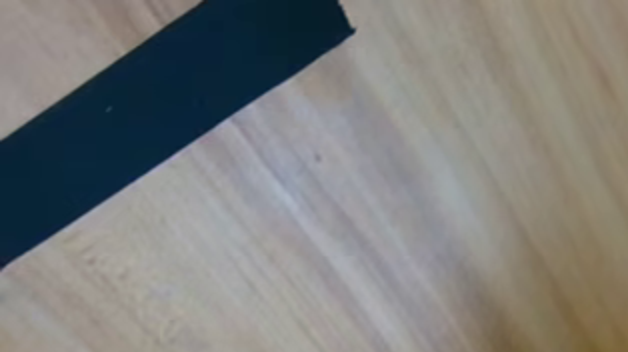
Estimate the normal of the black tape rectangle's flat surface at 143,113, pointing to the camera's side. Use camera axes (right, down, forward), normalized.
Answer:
[-0.24, 0.09, -0.97]
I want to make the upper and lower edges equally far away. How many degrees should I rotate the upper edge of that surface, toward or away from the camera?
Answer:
turn it 3° away from the camera
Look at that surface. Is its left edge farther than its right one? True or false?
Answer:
true
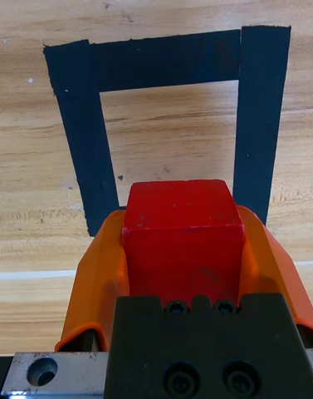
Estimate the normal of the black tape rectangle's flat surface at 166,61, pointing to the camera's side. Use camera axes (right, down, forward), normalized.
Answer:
[-0.04, 0.54, -0.84]
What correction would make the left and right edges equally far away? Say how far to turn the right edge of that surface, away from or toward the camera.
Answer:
turn it 1° away from the camera
